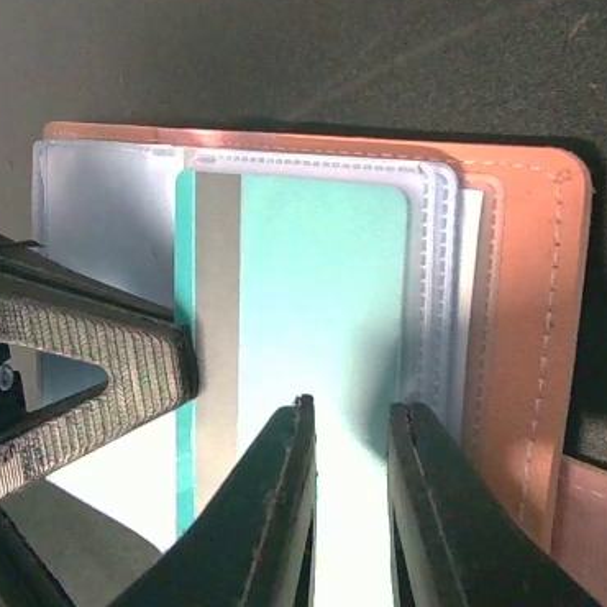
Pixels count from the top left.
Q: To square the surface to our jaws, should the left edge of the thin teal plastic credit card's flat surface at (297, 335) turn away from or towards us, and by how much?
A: turn it 38° towards us
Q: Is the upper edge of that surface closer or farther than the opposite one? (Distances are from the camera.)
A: closer
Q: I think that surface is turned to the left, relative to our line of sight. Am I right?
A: yes
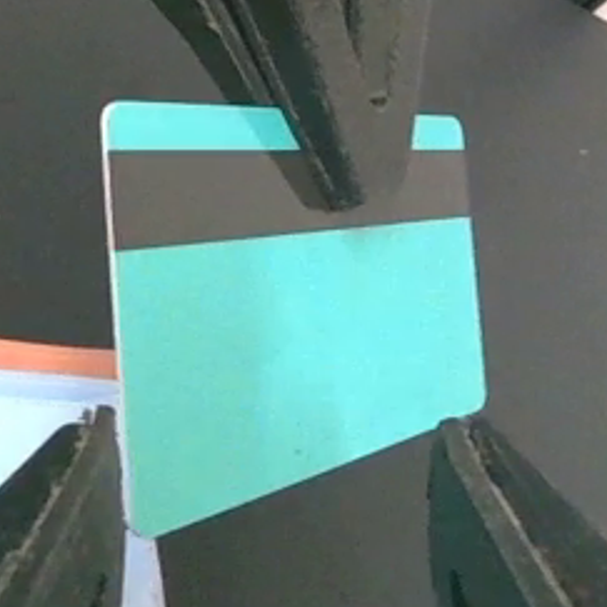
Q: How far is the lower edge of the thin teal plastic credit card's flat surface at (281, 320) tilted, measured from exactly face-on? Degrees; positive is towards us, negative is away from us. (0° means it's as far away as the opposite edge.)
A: 1
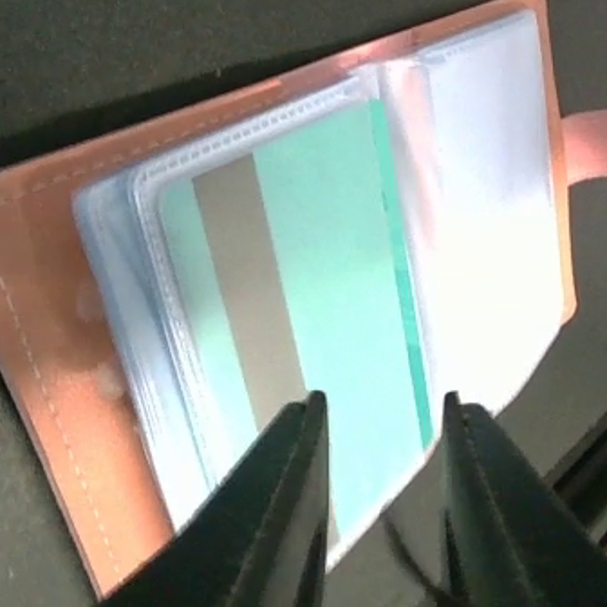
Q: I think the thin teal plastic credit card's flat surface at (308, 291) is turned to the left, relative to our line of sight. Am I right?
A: no
